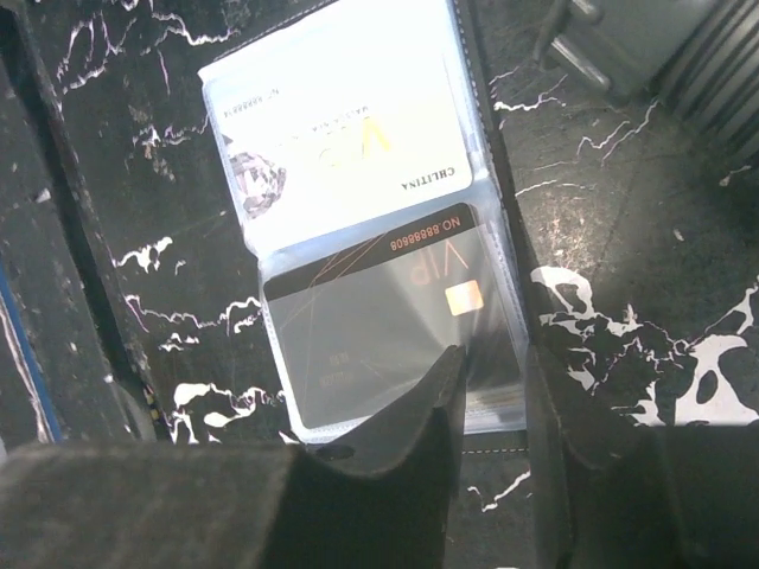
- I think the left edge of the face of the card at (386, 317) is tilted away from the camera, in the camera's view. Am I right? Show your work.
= Normal (right, down, forward): [-0.56, 0.11, -0.82]
Result: yes
